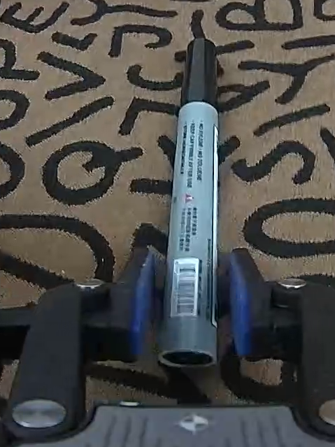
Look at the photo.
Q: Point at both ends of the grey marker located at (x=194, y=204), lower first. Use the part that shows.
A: (x=189, y=368) and (x=199, y=38)
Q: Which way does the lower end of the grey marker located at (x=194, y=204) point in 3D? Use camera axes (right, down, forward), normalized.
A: (-0.06, 0.78, -0.62)
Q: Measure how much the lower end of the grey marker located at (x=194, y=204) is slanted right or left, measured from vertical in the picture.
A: Left by 2 degrees
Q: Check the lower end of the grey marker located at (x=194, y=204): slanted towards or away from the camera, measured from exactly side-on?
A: Towards the camera
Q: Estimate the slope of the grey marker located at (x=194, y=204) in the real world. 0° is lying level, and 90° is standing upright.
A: 7 degrees
